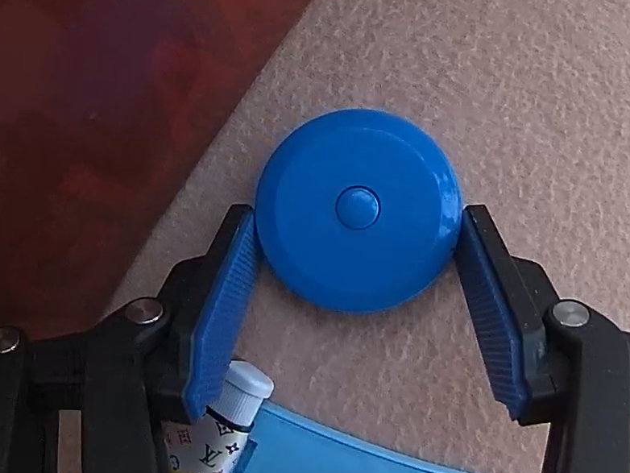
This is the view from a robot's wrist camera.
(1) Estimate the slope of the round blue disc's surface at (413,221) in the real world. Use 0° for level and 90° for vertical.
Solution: 6 degrees
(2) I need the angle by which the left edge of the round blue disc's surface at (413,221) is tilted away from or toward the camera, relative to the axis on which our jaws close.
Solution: 1 degree away
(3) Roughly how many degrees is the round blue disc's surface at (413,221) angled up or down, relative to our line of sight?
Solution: 1 degree down
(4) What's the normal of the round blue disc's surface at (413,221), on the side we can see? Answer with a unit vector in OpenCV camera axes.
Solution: (-0.10, 0.05, -0.99)
